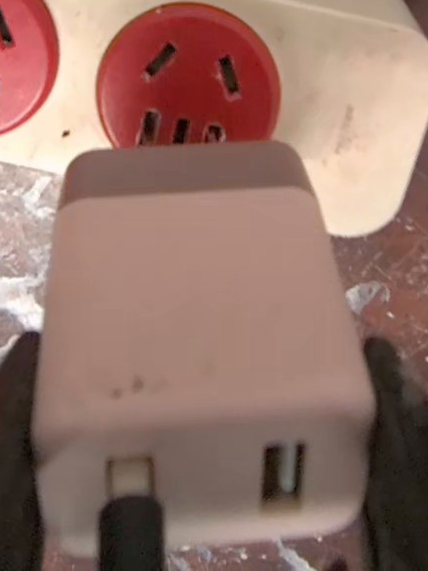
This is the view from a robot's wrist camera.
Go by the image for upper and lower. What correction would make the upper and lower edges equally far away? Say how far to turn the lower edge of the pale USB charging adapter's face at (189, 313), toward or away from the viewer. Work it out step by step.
Normal (right, down, forward): [0.00, -0.65, -0.76]
Result: Turn it away from the viewer by 38°
